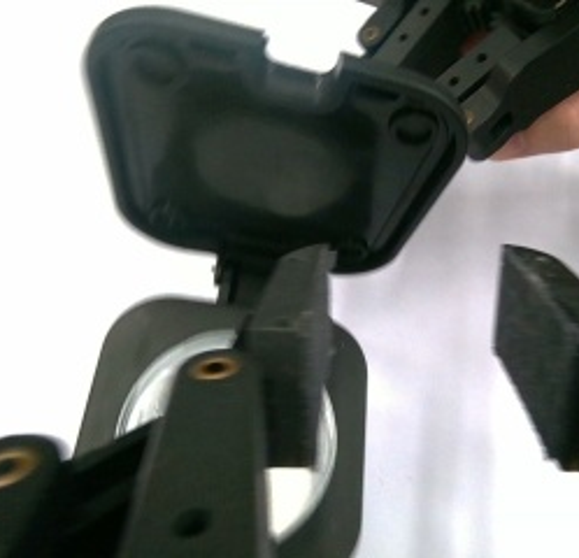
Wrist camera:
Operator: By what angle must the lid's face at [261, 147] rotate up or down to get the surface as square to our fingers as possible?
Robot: Turn it up by 43°.
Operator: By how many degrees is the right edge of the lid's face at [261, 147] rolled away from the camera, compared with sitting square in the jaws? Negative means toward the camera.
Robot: -3
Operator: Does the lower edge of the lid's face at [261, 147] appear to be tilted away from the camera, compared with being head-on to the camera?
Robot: Yes.
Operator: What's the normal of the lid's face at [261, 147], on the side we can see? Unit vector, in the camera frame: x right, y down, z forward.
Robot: x=-0.13, y=0.87, z=-0.48
